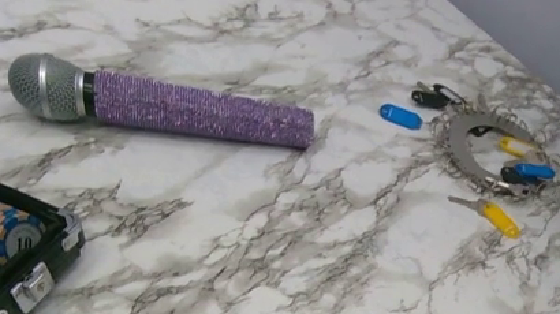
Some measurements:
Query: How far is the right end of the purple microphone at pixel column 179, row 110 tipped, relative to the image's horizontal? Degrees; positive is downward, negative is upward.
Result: 10
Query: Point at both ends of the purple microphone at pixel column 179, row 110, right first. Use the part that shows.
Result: column 314, row 133 and column 9, row 80
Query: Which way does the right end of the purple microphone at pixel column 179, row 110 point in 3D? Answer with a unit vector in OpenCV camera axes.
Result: x=0.98, y=0.10, z=0.15
